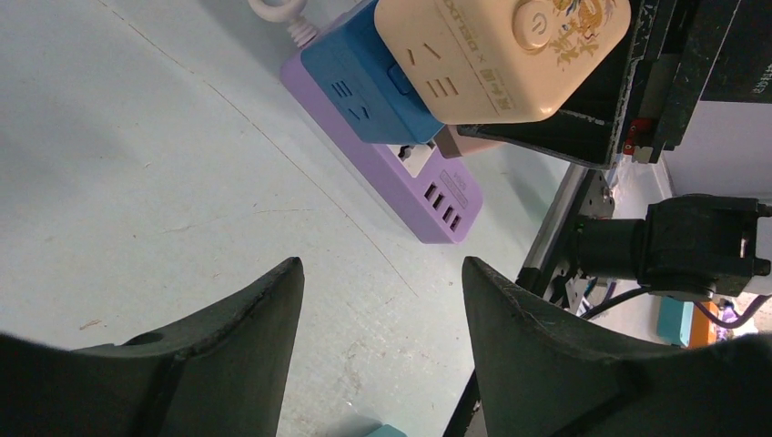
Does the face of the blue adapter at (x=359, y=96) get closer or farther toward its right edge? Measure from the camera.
Closer.
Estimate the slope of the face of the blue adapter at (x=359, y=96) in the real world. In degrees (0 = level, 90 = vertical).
80 degrees.
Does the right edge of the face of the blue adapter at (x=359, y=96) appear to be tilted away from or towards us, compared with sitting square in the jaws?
Towards.
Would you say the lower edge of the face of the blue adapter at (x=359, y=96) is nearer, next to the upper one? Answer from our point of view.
Nope.
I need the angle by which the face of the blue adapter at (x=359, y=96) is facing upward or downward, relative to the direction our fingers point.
Down by 14 degrees.
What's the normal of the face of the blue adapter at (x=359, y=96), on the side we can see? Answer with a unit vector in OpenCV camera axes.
x=-0.66, y=0.68, z=-0.32
